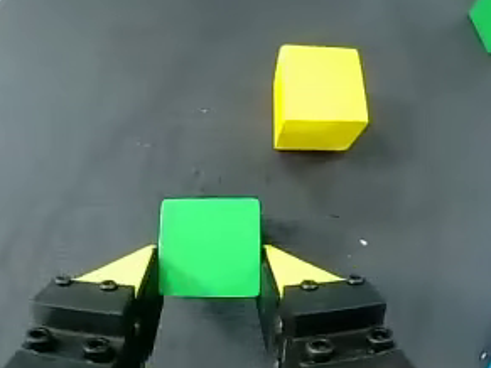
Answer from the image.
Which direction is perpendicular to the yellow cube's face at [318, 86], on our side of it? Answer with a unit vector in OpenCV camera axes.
[0.01, -0.23, -0.97]
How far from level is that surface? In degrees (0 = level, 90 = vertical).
1 deg.
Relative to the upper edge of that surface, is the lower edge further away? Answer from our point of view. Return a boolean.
False
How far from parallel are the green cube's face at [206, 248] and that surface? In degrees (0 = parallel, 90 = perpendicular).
3 deg.
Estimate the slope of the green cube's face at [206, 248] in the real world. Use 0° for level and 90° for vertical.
2 deg.
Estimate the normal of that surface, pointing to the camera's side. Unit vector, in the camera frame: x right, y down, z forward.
[0.03, -0.27, -0.96]
